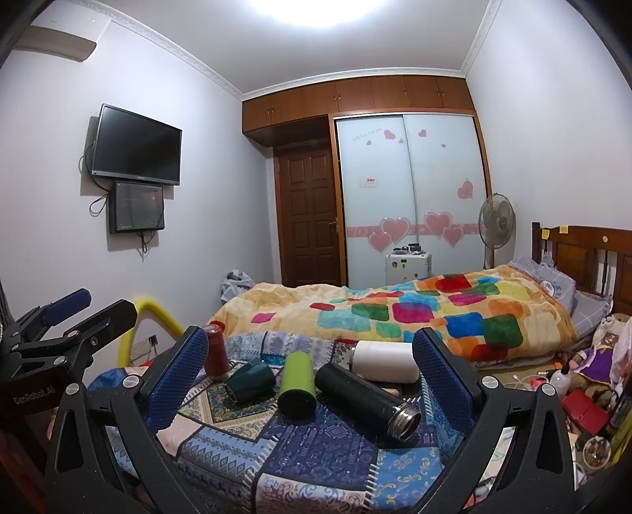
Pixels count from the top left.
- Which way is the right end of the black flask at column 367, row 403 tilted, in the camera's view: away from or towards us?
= towards us
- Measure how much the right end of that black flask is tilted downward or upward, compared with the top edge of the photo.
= 35 deg downward
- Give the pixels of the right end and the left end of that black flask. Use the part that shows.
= column 416, row 435 and column 319, row 368
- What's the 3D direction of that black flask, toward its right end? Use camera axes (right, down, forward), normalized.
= x=0.55, y=0.09, z=-0.83
